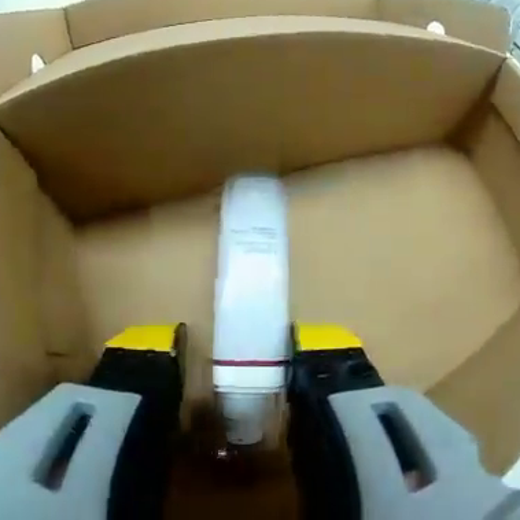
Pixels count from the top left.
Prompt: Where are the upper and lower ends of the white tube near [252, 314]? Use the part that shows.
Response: [254, 176] and [245, 448]

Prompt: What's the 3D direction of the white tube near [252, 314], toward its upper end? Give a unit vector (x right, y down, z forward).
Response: [0.00, -0.94, 0.34]

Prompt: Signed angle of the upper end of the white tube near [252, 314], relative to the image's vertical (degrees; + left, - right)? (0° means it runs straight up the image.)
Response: -2

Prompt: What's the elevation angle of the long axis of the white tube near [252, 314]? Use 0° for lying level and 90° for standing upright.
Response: 3 degrees.

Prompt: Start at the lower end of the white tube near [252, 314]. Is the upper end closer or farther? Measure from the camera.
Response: Farther.

